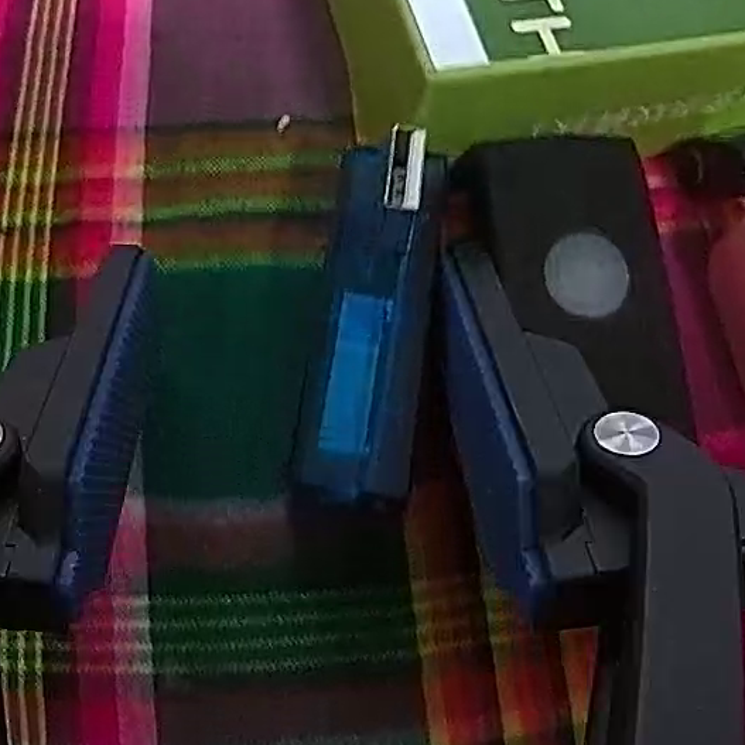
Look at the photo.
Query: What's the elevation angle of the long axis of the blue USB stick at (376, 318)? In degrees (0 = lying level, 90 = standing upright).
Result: 8 degrees.
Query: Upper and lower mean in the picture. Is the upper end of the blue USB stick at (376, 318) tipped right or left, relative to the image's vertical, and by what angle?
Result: Right by 9 degrees.
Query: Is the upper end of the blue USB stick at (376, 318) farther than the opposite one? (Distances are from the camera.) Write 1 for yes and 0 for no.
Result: 1
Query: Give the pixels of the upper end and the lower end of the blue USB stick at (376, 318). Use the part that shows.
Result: (404, 128) and (344, 506)
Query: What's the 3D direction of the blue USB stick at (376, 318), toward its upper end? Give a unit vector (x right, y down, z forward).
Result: [0.15, -0.97, 0.17]
